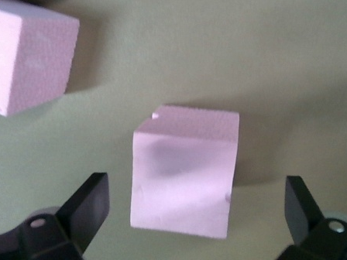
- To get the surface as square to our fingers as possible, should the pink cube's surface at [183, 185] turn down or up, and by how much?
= Turn it 4 deg up
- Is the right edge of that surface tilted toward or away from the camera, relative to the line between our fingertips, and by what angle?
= 5 deg toward
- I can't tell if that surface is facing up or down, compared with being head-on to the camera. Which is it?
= Down
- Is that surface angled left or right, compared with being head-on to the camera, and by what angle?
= 12 deg left
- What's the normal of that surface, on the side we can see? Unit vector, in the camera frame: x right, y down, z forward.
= (-0.22, 0.32, -0.92)
